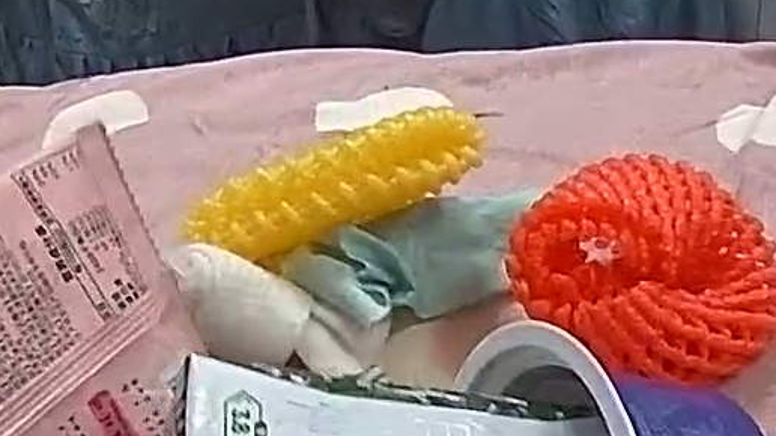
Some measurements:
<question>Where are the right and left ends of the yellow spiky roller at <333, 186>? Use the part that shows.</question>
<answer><481, 132> and <187, 245></answer>
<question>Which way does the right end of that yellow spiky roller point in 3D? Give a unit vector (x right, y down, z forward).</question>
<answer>(0.94, -0.35, -0.01)</answer>
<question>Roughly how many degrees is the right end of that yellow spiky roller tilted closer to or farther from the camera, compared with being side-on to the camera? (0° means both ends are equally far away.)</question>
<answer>Closer by 3°.</answer>
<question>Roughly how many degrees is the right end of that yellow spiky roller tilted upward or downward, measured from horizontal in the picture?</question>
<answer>Up by 21°.</answer>
